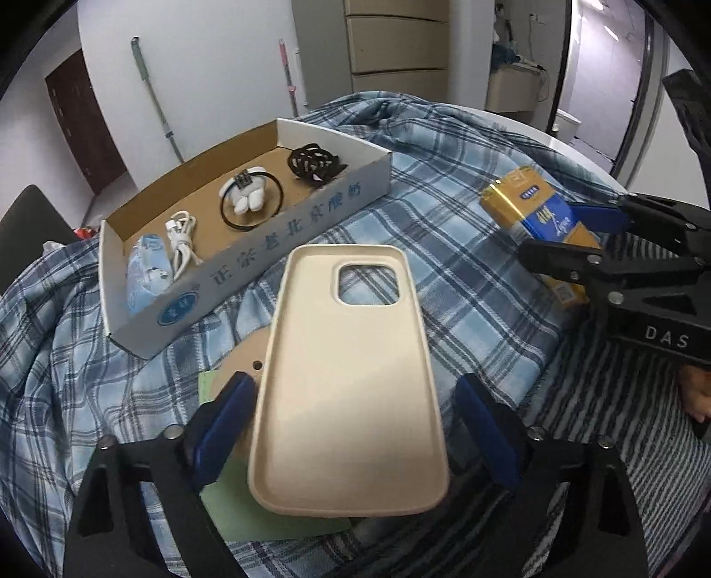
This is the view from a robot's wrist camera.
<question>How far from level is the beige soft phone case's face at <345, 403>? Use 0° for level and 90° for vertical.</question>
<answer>11 deg</answer>
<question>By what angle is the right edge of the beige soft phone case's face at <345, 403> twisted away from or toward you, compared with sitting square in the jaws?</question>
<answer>3 deg away from me</answer>
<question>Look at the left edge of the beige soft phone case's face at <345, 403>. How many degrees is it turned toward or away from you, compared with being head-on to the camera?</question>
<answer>2 deg toward me</answer>
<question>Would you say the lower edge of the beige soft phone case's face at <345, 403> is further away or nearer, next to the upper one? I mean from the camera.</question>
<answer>nearer</answer>
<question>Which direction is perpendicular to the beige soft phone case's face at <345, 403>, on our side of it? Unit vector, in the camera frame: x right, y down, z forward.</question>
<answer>(0.07, -0.72, -0.69)</answer>
